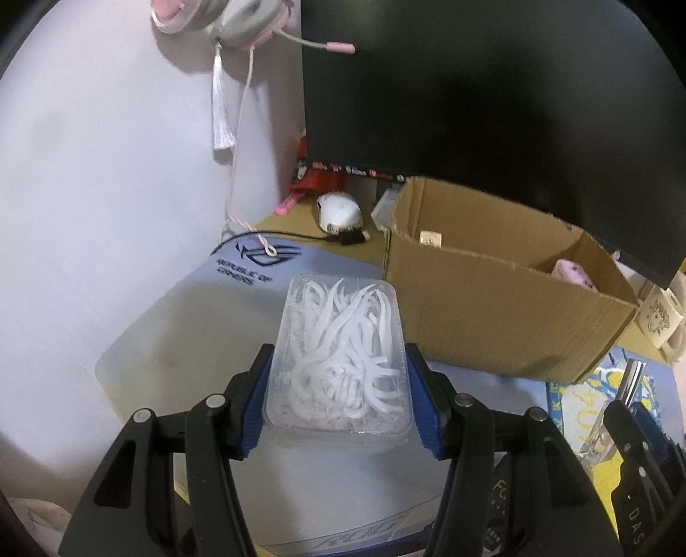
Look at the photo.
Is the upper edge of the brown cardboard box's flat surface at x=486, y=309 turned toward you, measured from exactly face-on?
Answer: yes
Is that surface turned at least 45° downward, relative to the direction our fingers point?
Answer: no
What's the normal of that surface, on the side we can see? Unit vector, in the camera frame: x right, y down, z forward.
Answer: [-0.35, 0.59, -0.73]
